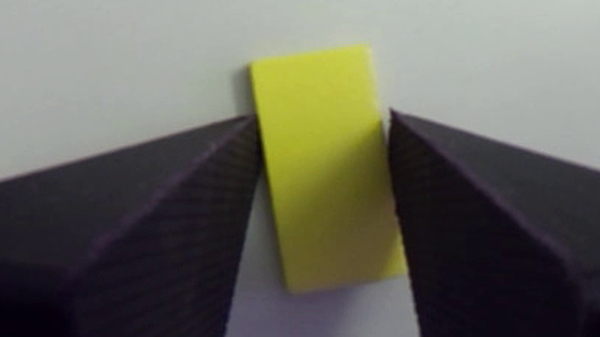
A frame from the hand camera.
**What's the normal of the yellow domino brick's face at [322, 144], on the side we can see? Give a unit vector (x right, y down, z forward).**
(0.09, 0.23, -0.97)

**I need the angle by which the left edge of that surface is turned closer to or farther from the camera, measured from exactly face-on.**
7 degrees closer to the camera

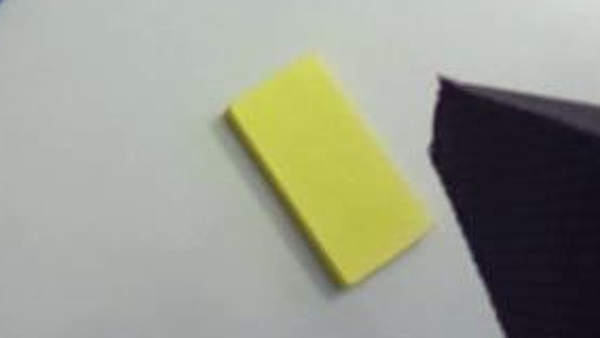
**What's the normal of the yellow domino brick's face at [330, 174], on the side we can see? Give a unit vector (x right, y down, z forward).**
(0.14, -0.15, -0.98)

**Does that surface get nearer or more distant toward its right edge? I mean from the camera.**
More distant

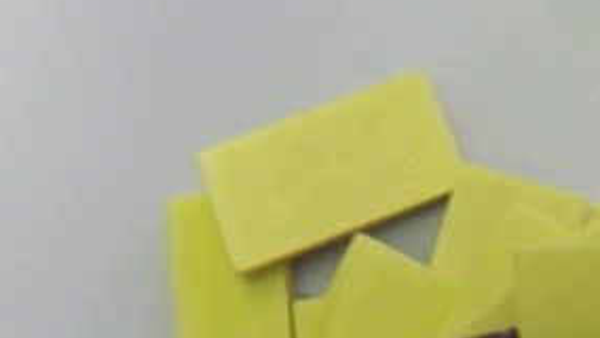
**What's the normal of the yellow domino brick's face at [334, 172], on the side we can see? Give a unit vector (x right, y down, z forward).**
(-0.22, -0.14, -0.97)

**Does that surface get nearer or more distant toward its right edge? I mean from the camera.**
Nearer

